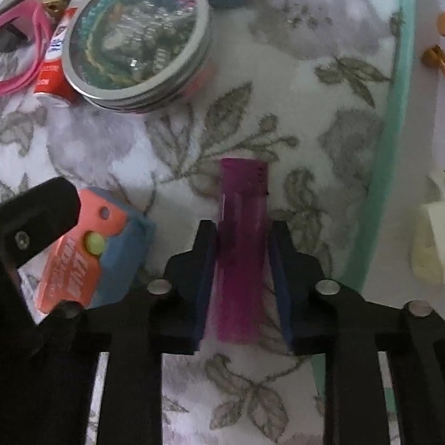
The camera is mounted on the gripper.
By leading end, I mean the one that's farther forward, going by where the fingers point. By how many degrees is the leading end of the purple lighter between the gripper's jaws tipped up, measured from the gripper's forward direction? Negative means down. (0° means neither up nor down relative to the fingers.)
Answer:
67
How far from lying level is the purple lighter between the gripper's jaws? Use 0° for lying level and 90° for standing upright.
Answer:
1 degree.
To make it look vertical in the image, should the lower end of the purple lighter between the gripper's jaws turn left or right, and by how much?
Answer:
Turn it 2 degrees right.
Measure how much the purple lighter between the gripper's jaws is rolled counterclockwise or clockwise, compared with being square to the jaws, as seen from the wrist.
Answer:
2 degrees clockwise.
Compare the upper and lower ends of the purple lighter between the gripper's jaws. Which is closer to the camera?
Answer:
The upper end.
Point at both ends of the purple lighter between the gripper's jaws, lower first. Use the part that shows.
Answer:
(x=236, y=343) and (x=244, y=158)
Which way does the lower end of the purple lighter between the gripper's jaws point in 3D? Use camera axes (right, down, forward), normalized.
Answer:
[-0.04, 0.99, 0.11]
